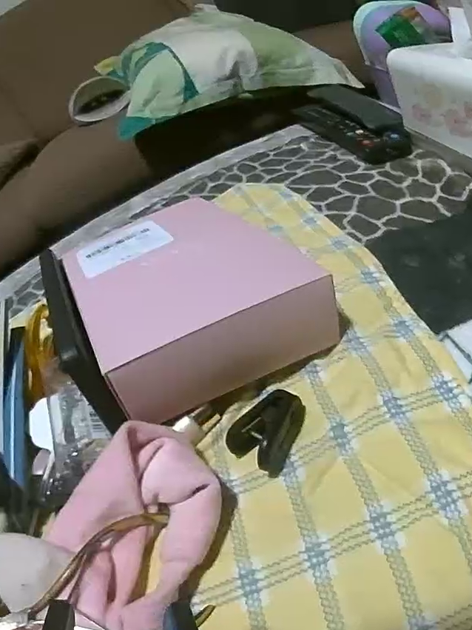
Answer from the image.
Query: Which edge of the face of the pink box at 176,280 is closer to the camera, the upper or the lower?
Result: The lower edge.
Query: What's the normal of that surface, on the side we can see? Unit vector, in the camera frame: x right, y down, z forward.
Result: x=-0.20, y=-0.81, z=-0.55
